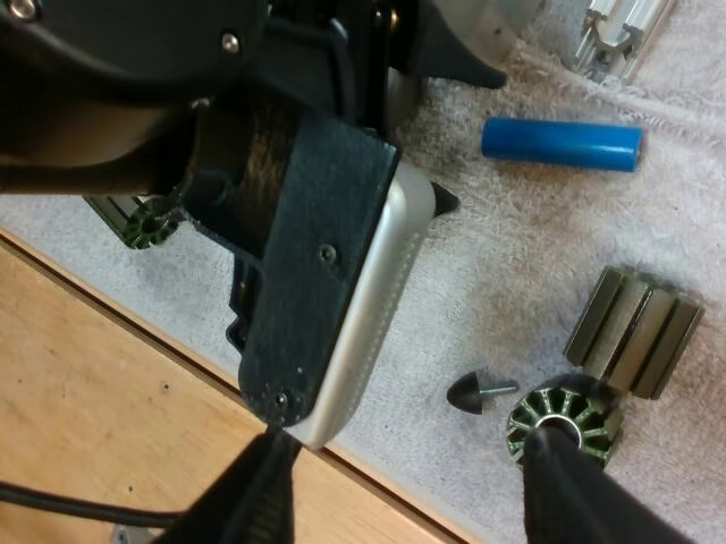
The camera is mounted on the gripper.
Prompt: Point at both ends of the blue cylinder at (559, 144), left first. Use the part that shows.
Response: (482, 136) and (640, 152)

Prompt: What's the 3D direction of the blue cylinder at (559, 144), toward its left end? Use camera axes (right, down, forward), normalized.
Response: [-0.89, -0.19, 0.42]

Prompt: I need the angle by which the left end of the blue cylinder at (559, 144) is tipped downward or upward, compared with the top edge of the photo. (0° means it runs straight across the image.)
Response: 6 deg upward

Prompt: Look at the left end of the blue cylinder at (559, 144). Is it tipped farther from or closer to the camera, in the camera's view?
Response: farther from the camera

